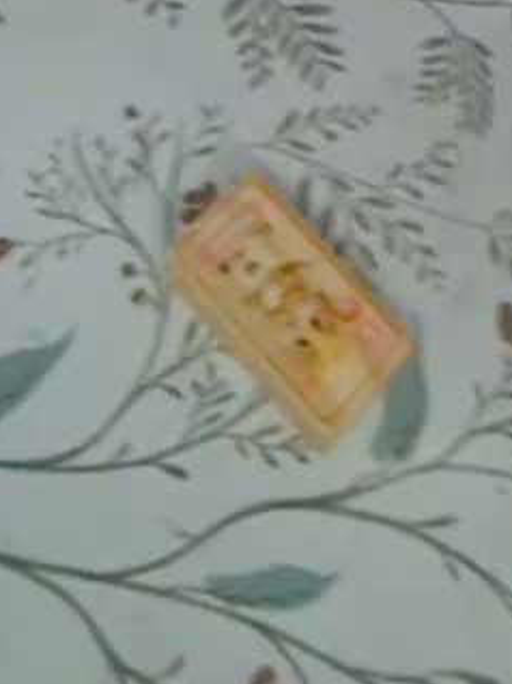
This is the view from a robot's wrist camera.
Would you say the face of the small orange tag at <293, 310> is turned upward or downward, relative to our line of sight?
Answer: Upward
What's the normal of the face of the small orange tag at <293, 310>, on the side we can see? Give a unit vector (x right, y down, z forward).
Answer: x=0.06, y=-0.34, z=-0.94
